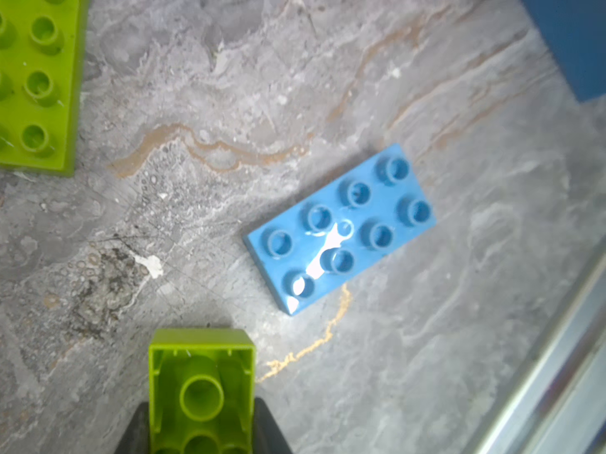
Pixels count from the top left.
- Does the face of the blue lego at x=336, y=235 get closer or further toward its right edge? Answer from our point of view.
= further
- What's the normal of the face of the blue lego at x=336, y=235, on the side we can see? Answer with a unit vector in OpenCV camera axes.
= (0.38, -0.11, -0.92)
